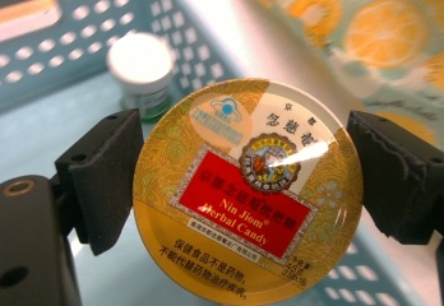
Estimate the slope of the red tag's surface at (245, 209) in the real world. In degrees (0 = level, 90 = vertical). 26 degrees
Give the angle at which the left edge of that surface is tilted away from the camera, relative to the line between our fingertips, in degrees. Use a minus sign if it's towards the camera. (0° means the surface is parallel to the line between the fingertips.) -2
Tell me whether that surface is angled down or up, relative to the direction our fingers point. up
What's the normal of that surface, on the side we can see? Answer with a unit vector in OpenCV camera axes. (0.03, 0.07, -1.00)
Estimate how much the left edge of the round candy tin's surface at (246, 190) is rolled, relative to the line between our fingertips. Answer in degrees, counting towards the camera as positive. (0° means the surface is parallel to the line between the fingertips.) 3
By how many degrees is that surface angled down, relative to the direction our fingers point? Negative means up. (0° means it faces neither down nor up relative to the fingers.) -15
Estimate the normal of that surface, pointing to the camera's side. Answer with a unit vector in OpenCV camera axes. (0.03, 0.05, -1.00)
